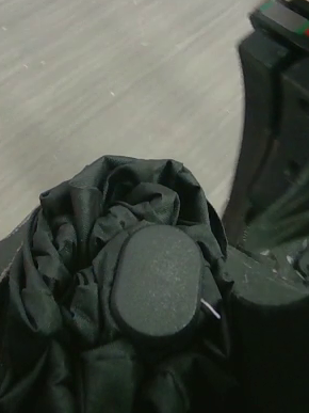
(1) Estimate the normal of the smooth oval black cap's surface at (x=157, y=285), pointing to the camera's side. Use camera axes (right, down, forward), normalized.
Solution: x=0.06, y=-0.48, z=-0.88
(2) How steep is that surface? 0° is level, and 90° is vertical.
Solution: 21°
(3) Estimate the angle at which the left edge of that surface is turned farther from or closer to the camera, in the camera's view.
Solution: Closer by 4°
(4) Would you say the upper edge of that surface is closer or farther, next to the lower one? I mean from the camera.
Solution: Farther
